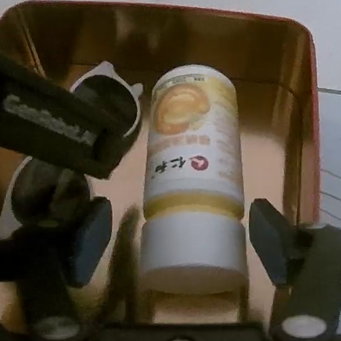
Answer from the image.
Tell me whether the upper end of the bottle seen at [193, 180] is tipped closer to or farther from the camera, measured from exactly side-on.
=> farther from the camera
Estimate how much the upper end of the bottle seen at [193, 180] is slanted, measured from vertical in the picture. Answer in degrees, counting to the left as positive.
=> -2
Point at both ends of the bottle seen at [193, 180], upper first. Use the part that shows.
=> [196, 65] and [188, 294]
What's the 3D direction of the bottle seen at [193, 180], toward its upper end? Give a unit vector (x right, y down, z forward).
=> x=0.06, y=-0.86, z=0.51
